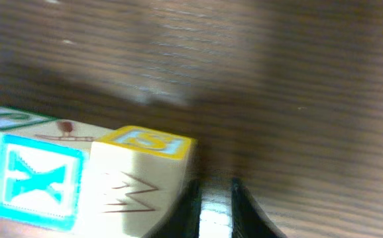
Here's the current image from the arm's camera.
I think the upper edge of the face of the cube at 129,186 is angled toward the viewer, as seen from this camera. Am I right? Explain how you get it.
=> Normal (right, down, forward): x=-0.06, y=0.10, z=-0.99
Result: yes
